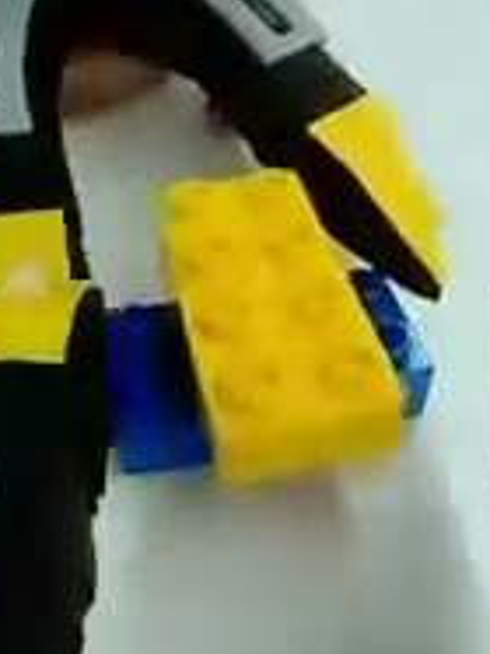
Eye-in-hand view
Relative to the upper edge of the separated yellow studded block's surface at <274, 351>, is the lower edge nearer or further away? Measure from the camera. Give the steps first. Normal (right, down, forward): x=-0.07, y=-0.54, z=-0.84
Result: Nearer
